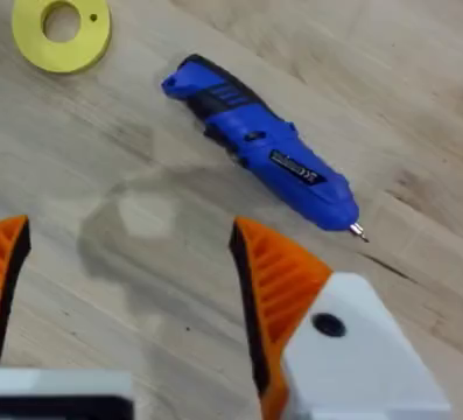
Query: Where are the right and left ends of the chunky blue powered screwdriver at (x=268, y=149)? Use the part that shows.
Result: (x=366, y=241) and (x=178, y=64)
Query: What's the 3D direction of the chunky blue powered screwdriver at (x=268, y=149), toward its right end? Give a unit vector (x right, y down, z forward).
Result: [0.70, 0.70, 0.11]
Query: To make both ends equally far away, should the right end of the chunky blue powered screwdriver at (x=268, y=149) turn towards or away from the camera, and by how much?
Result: Turn it 4 degrees towards the camera
